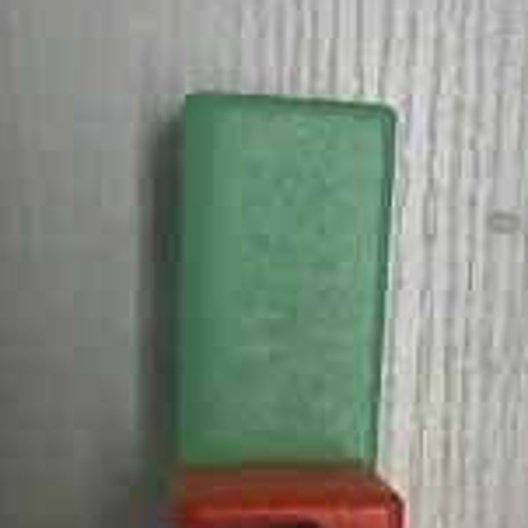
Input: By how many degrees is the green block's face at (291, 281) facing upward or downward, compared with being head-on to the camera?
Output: 1 degree downward
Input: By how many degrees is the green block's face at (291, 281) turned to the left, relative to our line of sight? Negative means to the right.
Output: -5
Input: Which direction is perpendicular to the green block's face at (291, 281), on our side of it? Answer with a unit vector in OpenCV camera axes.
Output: [0.07, 0.01, -1.00]
